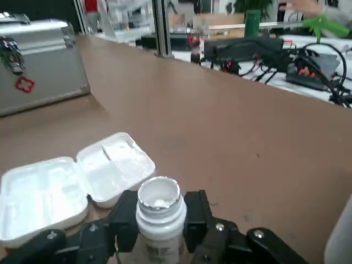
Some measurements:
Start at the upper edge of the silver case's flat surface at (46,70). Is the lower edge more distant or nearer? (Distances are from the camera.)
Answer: More distant.
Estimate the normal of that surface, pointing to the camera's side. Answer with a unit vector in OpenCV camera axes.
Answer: x=0.56, y=0.41, z=-0.72
